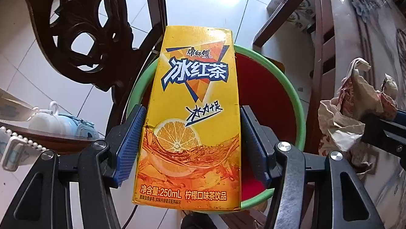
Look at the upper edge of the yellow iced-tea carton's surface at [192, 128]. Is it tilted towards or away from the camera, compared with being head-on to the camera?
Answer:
Away.
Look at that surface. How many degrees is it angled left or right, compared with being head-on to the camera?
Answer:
Right by 3°.
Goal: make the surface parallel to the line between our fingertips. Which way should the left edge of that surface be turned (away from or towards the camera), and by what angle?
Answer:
Turn it away from the camera by 2°.
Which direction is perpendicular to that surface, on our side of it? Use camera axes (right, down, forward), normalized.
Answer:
[0.10, -0.36, -0.93]
